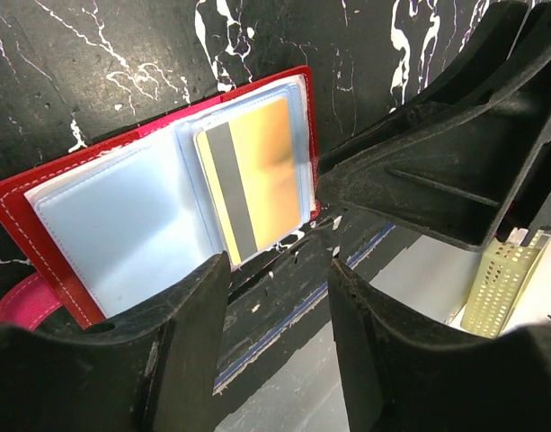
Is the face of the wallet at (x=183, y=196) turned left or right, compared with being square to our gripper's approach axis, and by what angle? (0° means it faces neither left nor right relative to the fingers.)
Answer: 43 deg right
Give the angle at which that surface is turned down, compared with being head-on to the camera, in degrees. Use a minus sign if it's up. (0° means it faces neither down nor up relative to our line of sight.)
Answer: 23
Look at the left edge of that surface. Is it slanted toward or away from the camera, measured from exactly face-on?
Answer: toward
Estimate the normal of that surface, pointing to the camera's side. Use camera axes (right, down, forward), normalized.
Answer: [0.64, 0.39, -0.66]
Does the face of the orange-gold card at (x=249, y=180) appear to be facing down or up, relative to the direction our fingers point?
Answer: up
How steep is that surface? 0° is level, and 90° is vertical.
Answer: 1 deg
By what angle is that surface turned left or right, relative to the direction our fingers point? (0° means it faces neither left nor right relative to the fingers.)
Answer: 42 deg right
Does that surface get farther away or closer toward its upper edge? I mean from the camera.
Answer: closer
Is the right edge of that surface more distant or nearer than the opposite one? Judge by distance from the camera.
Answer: more distant
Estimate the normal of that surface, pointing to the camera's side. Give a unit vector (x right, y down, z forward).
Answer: [0.64, 0.40, -0.66]
